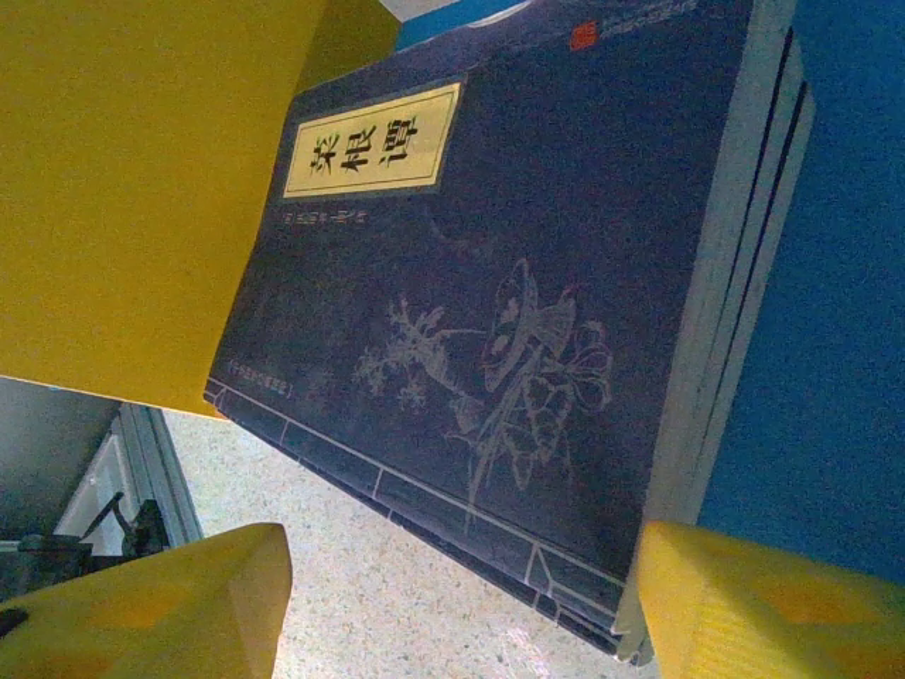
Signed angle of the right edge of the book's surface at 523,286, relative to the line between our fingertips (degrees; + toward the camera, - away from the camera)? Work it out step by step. Normal (right, down, forward): (-0.69, -0.17, -0.70)
Line between the fingertips: (1.00, -0.01, -0.01)
Result: 43
